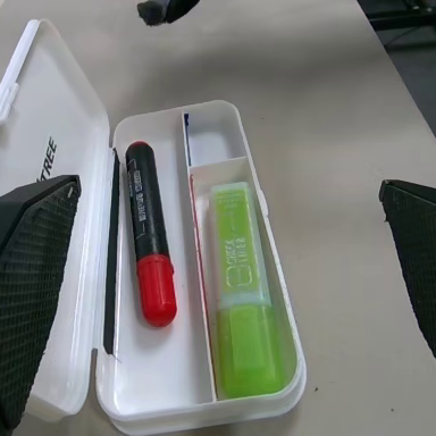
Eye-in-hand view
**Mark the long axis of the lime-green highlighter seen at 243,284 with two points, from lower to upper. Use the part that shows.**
255,396 and 232,183

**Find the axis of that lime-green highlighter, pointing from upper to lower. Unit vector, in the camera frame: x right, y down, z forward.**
x=0.05, y=0.76, z=-0.64

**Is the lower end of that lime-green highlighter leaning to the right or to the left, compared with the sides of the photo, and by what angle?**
6° right

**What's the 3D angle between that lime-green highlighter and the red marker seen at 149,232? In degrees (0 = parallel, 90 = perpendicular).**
8°

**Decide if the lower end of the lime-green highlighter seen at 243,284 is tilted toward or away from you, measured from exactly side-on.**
toward

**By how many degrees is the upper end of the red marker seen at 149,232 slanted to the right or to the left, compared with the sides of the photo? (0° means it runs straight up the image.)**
7° left

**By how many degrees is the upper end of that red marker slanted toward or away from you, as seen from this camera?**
40° away

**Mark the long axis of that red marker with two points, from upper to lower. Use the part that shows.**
138,141 and 161,326

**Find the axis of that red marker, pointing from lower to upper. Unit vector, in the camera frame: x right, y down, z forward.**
x=-0.20, y=-0.77, z=0.61

